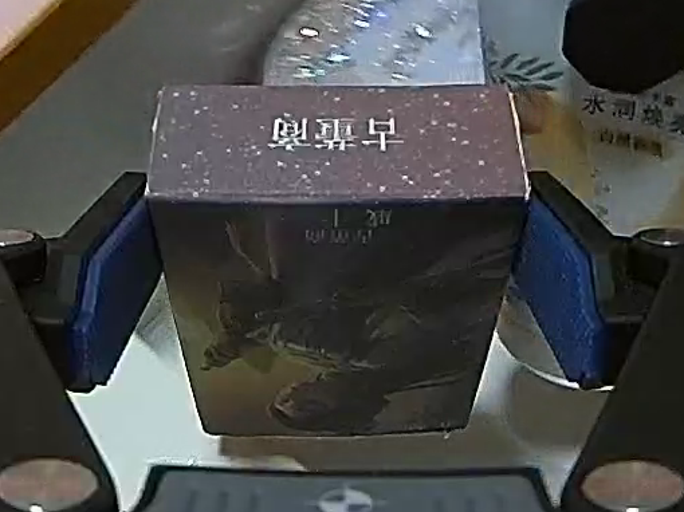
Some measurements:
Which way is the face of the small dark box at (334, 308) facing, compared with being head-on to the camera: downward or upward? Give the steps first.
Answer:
Normal (right, down, forward): [0.00, 0.76, -0.65]
Result: down
